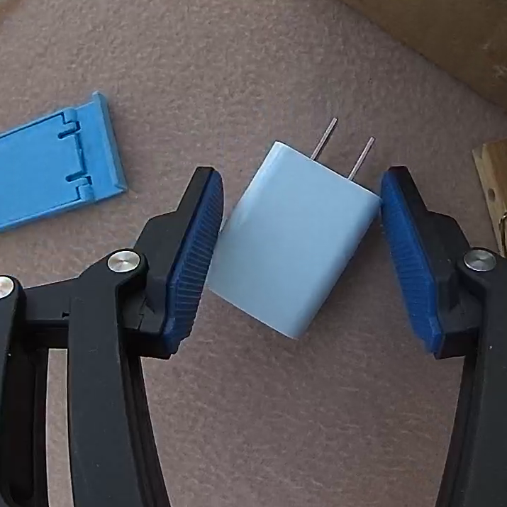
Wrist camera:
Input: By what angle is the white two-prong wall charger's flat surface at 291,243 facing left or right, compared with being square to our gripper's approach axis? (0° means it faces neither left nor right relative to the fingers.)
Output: 6° left
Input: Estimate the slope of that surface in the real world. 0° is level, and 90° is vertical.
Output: 9°
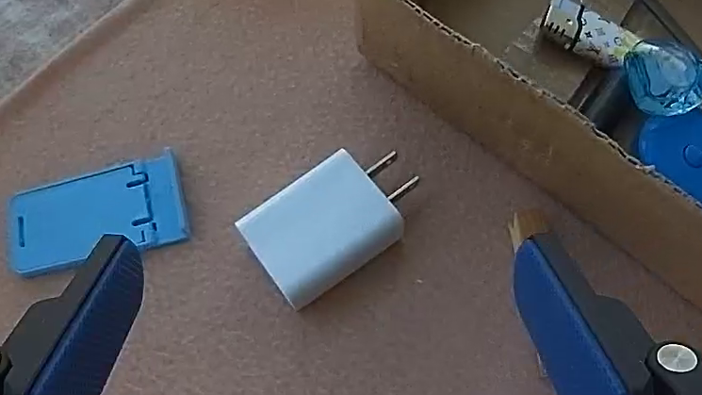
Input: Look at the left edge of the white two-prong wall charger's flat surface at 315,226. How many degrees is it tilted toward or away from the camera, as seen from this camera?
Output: 5° away from the camera
